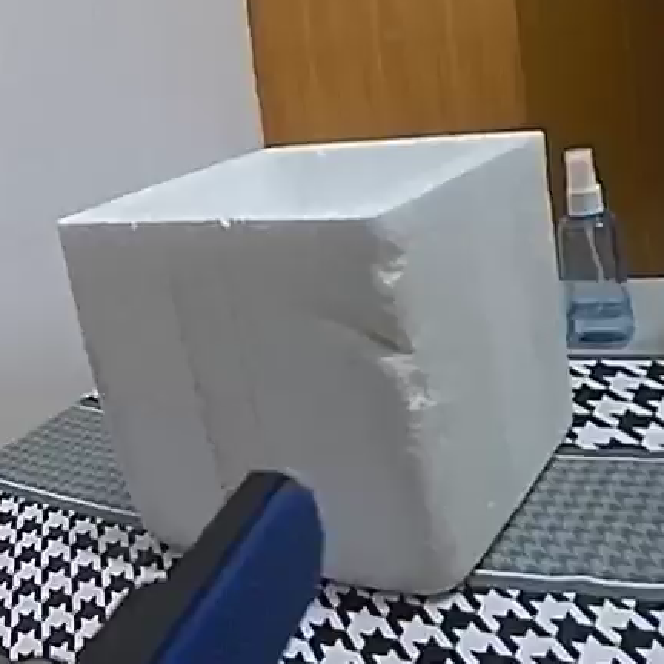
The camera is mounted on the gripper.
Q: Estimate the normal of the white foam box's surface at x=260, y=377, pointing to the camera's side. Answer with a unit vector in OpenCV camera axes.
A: [-0.51, 0.36, -0.78]
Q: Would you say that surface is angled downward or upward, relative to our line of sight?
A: Down
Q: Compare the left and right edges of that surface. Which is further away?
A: Left
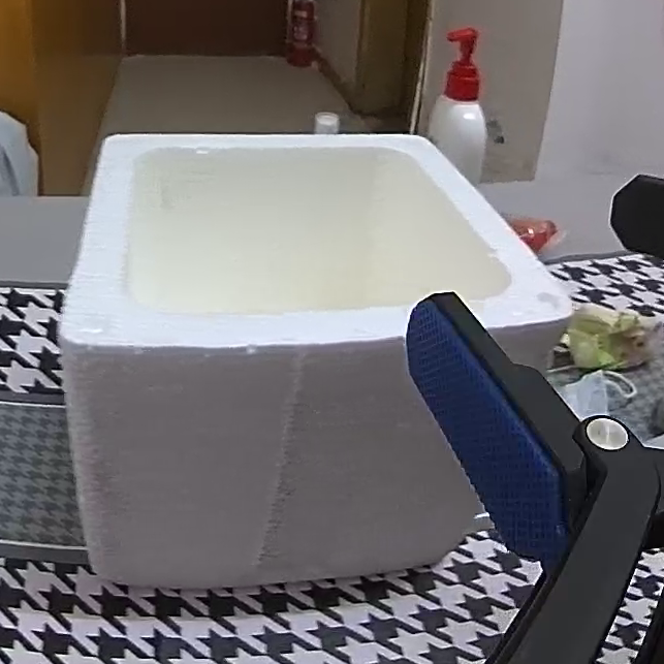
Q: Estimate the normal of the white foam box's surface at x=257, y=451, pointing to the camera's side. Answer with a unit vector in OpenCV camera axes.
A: [0.23, 0.63, -0.74]
